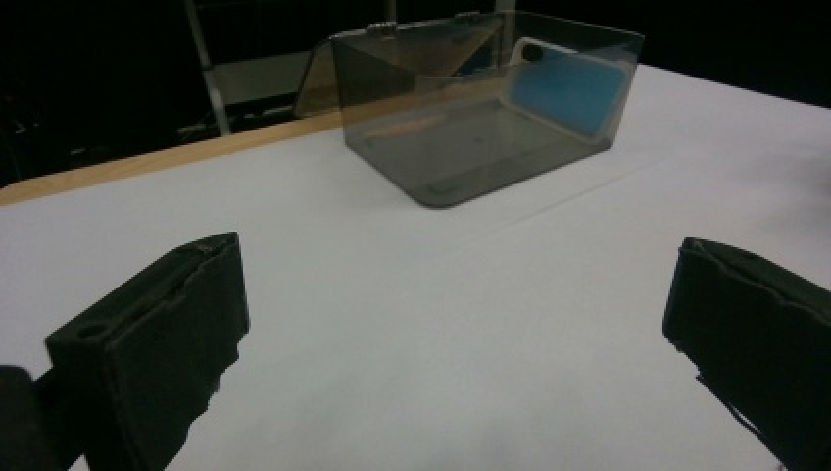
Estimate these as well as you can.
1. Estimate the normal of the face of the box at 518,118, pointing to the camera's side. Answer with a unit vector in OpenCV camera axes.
[0.53, 0.50, -0.68]
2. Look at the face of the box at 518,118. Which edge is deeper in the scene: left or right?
the right edge
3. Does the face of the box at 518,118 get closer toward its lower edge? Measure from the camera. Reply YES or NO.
NO
